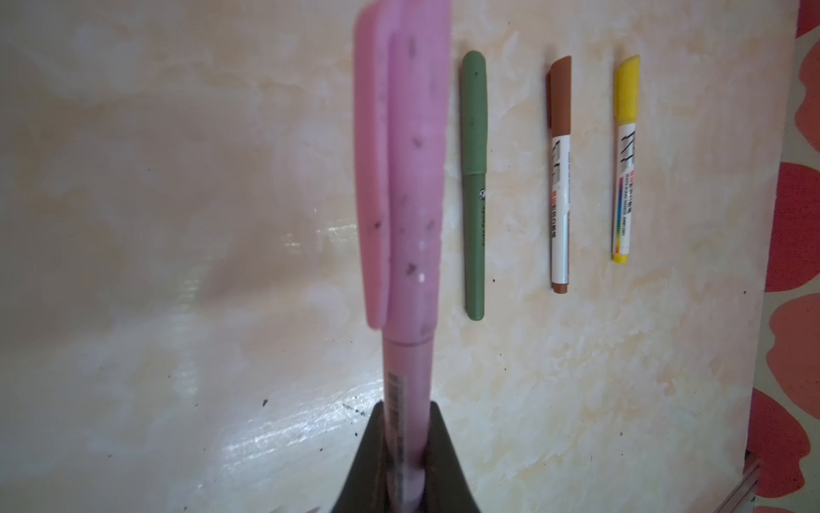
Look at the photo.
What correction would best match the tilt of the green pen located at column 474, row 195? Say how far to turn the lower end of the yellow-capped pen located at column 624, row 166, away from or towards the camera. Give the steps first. Ends: lower column 622, row 263; upper column 627, row 58
Axis, upper to lower (right, down, forward): x=0.11, y=0.97, z=0.21
Other ends: lower column 474, row 320; upper column 473, row 50
Other axis, upper to lower: x=0.04, y=0.98, z=0.20
Result: Turn it 3° towards the camera
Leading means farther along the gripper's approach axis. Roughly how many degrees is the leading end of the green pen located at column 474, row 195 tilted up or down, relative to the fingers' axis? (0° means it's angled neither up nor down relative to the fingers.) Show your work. Ends: upper column 473, row 50; lower column 474, row 320
Axis, lower to upper (right, down, forward): x=-0.04, y=-0.98, z=-0.20
Fingers: x=-0.03, y=-0.46, z=0.88
Result: 74° up
